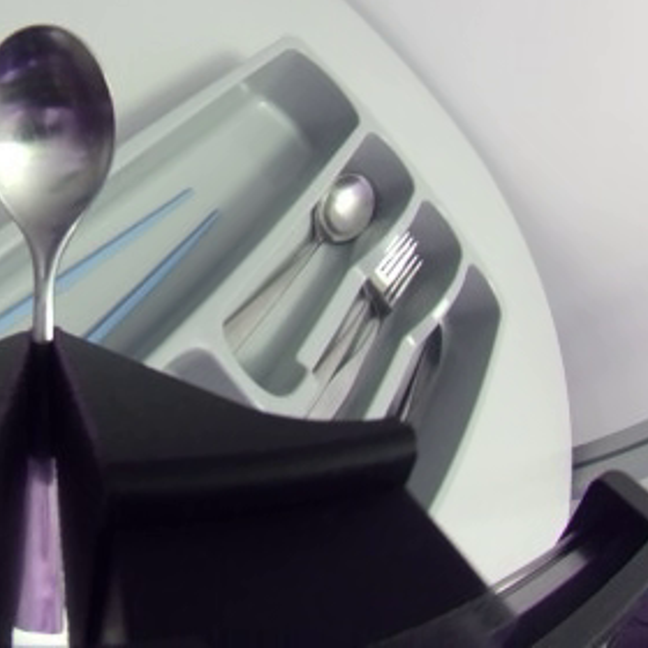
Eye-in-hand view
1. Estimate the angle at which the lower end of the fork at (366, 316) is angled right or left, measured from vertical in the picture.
34° left
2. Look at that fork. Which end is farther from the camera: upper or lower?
Upper
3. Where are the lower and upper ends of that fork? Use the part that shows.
(311, 392) and (415, 237)
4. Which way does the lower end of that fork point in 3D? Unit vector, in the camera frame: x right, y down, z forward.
x=-0.48, y=0.59, z=-0.65
